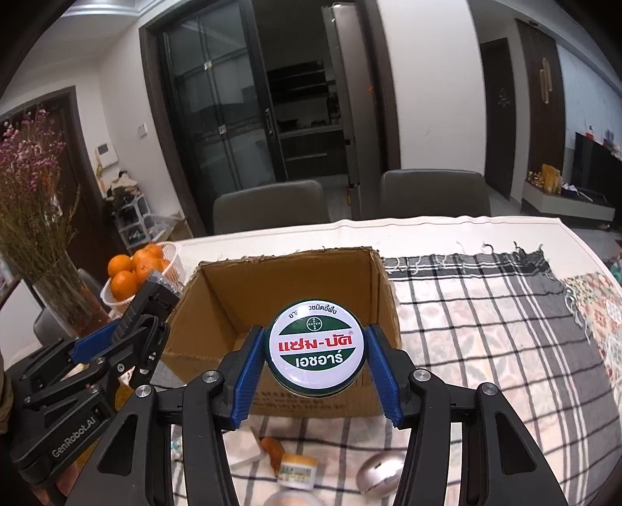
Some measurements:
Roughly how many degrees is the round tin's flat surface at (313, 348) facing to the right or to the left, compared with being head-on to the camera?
0°.
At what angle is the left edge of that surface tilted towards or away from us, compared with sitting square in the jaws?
0°.
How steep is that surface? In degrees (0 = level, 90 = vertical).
19°.
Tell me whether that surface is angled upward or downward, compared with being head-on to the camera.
Upward.
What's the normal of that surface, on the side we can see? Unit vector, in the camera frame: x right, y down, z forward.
[0.00, -0.65, -0.76]
